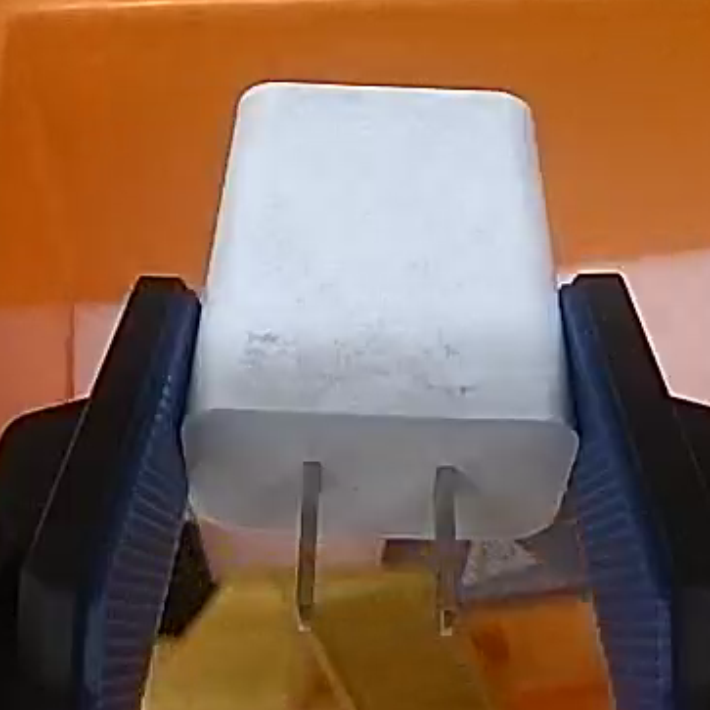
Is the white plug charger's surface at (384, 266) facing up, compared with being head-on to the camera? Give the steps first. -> Normal (right, down, forward): (0.00, -0.52, -0.85)
Result: yes
